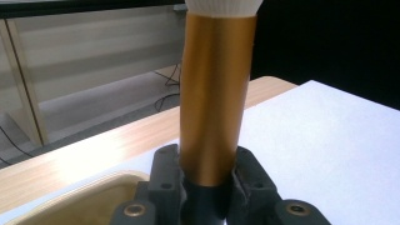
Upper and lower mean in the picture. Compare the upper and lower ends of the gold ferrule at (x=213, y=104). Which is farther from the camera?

The lower end.

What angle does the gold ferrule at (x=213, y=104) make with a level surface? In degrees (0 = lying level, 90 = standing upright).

78 degrees.

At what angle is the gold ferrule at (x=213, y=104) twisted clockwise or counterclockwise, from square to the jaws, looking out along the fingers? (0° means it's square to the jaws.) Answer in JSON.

{"direction": "CW", "degrees": 4}

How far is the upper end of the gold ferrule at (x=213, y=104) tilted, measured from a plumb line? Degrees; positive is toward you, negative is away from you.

-12

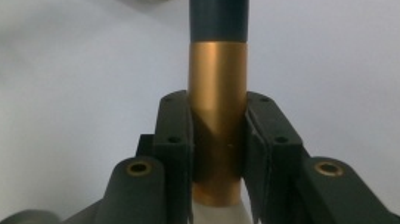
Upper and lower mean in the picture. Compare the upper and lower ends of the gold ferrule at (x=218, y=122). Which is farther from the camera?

The lower end.

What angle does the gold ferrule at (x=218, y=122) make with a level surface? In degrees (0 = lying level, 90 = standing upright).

50 degrees.

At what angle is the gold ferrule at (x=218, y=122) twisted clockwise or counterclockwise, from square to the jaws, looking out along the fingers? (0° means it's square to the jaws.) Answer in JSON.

{"direction": "CCW", "degrees": 2}

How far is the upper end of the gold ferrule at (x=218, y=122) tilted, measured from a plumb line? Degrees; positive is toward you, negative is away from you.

-38

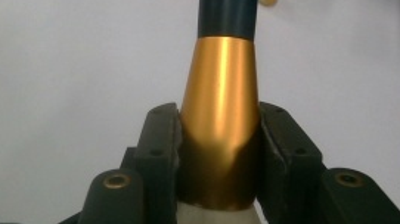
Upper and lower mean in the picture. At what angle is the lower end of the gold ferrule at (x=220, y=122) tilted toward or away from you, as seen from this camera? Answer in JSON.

{"direction": "toward", "degrees": 5}

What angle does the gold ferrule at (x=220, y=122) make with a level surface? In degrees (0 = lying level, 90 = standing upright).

26 degrees.

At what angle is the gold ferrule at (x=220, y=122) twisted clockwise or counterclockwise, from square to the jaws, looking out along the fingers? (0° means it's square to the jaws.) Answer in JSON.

{"direction": "CW", "degrees": 3}

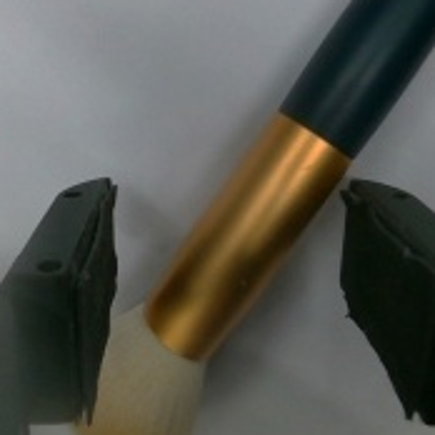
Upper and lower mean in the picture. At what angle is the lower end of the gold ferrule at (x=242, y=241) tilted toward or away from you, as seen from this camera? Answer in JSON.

{"direction": "away", "degrees": 8}

